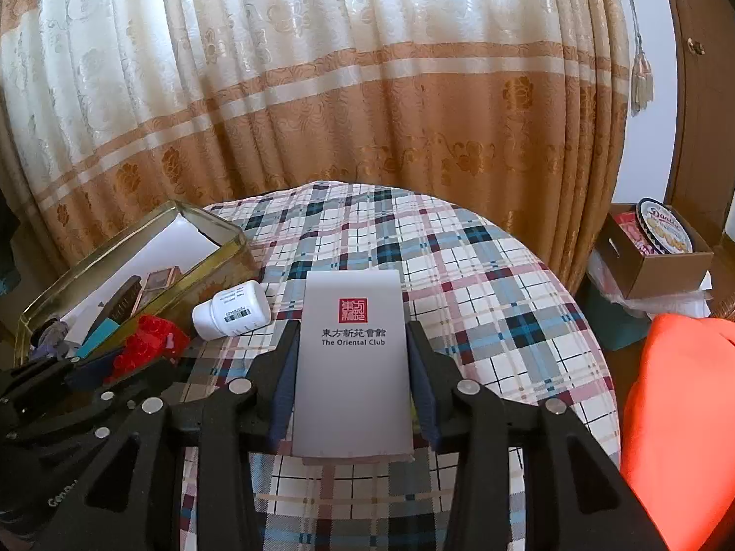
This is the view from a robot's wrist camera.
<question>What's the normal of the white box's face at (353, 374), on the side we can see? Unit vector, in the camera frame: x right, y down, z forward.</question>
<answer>(0.01, -0.51, -0.86)</answer>
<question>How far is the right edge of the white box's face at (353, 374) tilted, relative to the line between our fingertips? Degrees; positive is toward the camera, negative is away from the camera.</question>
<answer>2</answer>
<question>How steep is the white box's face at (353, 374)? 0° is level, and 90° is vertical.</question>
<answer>22°</answer>
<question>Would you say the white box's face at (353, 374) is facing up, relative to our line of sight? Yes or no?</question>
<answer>yes</answer>
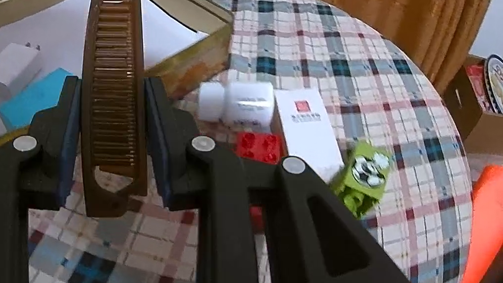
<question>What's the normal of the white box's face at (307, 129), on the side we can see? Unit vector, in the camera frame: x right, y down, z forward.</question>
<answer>(0.21, -0.58, -0.79)</answer>
